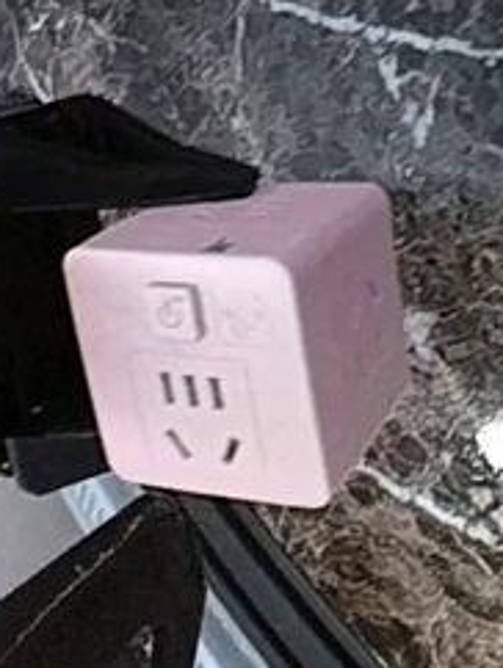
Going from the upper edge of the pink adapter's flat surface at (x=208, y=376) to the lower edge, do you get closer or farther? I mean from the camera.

farther

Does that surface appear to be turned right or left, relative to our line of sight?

left

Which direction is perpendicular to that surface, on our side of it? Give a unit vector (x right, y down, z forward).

x=-0.46, y=0.39, z=-0.80

